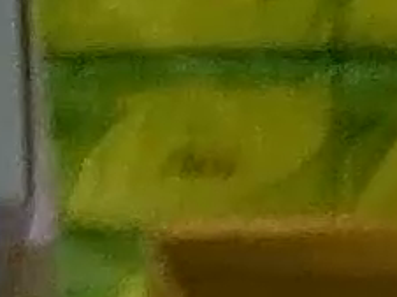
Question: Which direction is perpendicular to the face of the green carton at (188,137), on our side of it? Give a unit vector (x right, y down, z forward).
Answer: x=0.01, y=0.21, z=-0.98

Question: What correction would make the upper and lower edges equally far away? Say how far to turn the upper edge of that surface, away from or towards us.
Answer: turn it 12 deg away from us

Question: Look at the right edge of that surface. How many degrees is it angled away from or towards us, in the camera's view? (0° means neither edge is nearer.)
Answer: 0 deg

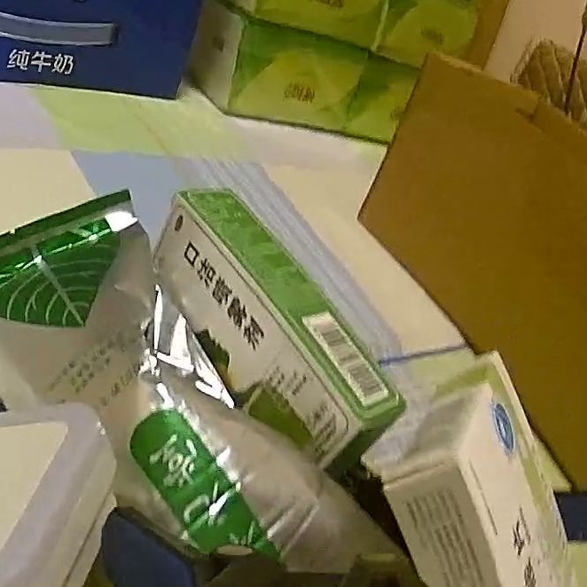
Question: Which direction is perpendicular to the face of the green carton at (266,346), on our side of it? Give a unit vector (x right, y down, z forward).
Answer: x=-0.64, y=0.11, z=-0.76

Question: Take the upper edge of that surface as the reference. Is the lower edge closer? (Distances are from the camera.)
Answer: no

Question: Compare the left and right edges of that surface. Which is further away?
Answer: left

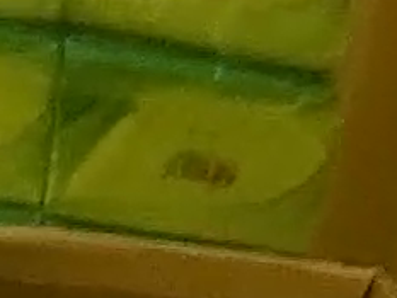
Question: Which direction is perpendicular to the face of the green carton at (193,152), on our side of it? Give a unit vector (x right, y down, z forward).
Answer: x=0.24, y=0.25, z=-0.94

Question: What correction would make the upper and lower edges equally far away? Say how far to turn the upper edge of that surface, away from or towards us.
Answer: turn it 15 deg away from us

